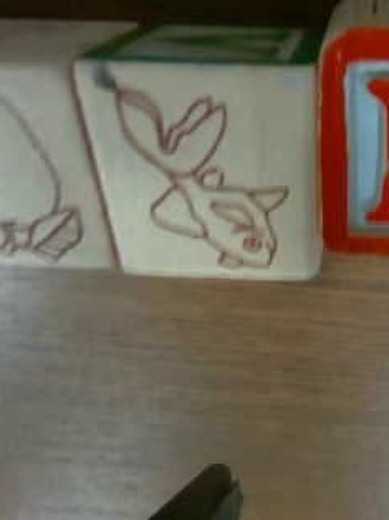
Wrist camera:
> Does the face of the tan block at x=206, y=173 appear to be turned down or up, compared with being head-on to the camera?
down
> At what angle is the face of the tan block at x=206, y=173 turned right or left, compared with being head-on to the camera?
16 degrees left
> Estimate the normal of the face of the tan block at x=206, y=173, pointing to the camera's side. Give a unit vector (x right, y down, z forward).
[-0.26, 0.51, -0.82]
